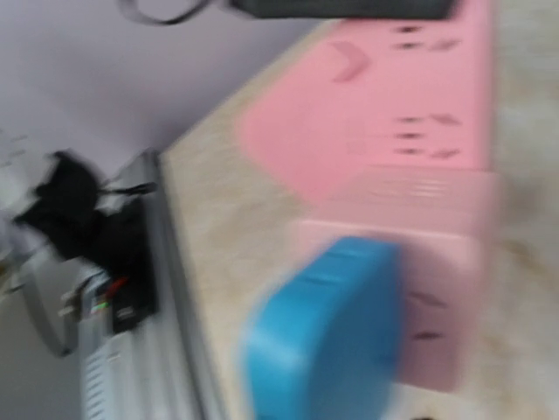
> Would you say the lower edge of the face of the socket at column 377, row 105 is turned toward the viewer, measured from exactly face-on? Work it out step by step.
Normal (right, down, forward): (-0.52, 0.34, -0.79)
Result: No.
